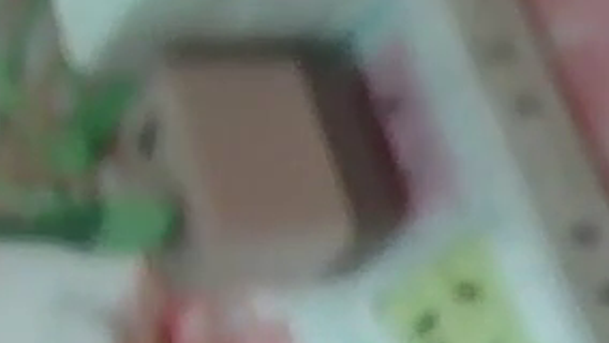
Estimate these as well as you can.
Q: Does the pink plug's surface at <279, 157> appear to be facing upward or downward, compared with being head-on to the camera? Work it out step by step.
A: Normal (right, down, forward): (0.35, -0.42, -0.83)
Result: upward
